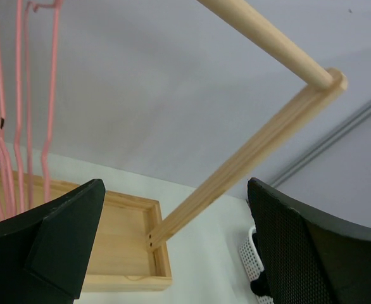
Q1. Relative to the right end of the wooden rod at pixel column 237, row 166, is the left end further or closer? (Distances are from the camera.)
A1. Further.

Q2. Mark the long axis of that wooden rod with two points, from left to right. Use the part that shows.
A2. column 147, row 246 and column 341, row 73

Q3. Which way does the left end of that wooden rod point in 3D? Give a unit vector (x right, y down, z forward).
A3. x=-0.58, y=0.65, z=0.50

